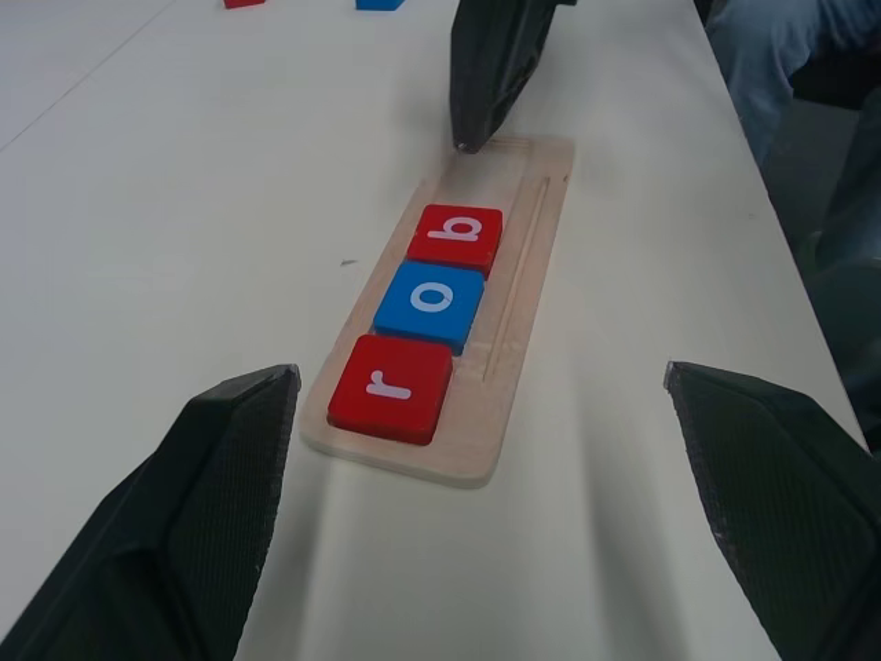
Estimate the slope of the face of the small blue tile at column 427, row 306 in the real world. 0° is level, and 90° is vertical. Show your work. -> Normal (right, down, forward): [-0.04, -0.65, -0.75]
Up: [-0.06, -0.63, -0.77]
Result: 2 deg
